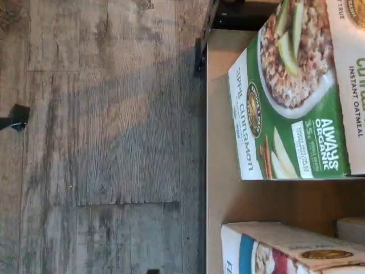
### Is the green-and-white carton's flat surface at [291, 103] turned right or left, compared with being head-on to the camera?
Left.

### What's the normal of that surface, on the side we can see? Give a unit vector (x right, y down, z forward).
x=-0.99, y=0.09, z=-0.14

